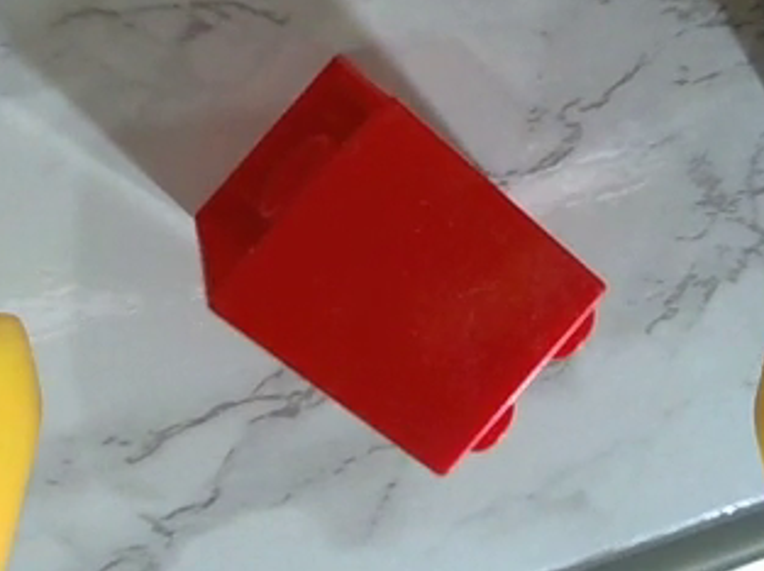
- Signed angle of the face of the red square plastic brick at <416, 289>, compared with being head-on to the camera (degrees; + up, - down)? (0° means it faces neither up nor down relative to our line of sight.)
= -23
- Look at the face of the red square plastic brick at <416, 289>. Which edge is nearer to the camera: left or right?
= Left.
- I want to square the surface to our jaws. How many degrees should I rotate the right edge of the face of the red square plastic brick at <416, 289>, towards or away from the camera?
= Turn it towards the camera by 14 degrees.
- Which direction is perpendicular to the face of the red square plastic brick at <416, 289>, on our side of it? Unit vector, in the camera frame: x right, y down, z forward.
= x=0.21, y=0.37, z=-0.90
